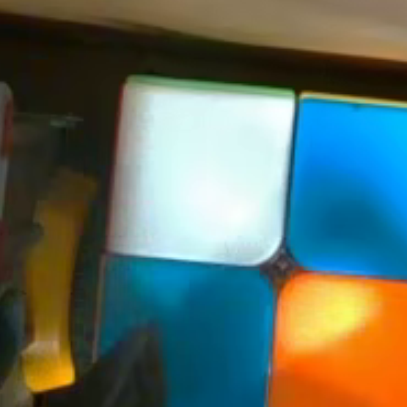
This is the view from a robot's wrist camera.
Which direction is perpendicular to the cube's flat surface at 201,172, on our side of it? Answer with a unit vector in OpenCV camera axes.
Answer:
x=-0.05, y=0.08, z=-1.00
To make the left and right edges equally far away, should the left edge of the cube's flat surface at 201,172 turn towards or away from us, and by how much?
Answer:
Turn it towards us by 3 degrees
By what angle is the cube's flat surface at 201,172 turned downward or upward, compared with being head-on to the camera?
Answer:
Downward by 2 degrees
